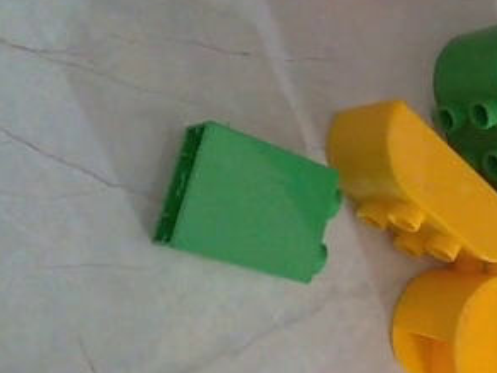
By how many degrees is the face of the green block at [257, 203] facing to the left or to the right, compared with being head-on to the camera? 23 degrees to the right
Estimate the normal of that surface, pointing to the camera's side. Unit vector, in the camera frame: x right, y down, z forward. x=0.38, y=-0.02, z=-0.92
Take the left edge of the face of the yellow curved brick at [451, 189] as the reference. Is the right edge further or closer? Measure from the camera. further
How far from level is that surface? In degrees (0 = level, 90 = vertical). 1 degree
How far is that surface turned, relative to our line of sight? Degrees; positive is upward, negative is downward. 0
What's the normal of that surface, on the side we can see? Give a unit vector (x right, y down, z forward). x=0.38, y=-0.01, z=-0.93
